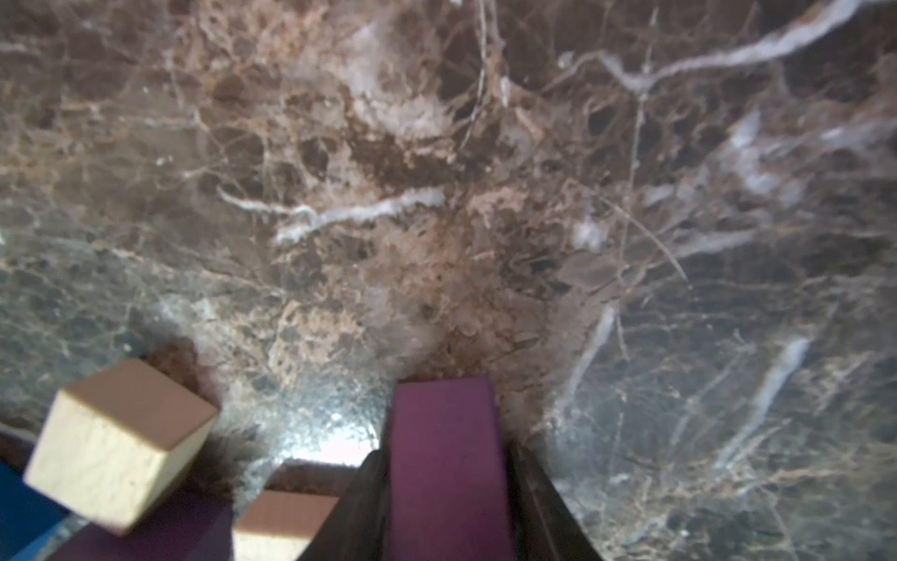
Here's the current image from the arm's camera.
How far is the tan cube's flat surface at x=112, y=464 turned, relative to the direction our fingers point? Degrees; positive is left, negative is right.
1
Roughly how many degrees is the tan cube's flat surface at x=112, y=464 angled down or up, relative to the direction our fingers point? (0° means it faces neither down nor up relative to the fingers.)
14 deg up
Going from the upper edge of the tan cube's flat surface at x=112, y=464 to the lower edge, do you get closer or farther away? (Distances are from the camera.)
farther away
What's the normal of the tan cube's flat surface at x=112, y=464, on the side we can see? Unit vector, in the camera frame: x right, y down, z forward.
(-0.01, 0.19, -0.98)
